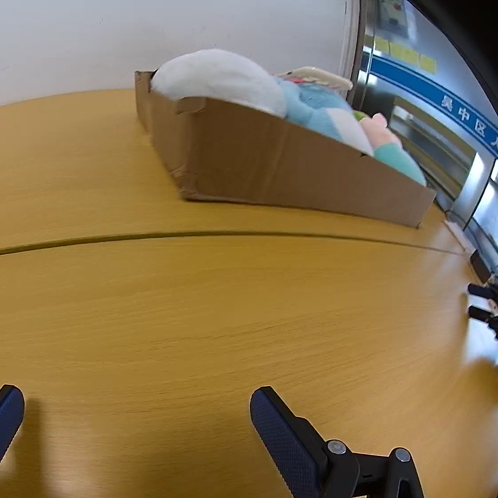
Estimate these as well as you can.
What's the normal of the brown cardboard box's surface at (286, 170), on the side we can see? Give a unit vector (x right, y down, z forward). [0.37, 0.71, -0.60]
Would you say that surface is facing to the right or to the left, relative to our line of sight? to the right
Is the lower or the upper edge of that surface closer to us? the upper edge
